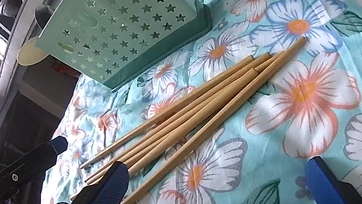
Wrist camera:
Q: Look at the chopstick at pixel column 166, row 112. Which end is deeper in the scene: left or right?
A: left
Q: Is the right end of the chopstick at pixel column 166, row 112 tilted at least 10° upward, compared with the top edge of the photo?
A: yep
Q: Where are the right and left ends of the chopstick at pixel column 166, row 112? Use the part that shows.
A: column 253, row 57 and column 80, row 169
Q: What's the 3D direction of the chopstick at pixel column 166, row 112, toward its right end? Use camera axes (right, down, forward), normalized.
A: x=0.76, y=-0.49, z=-0.42
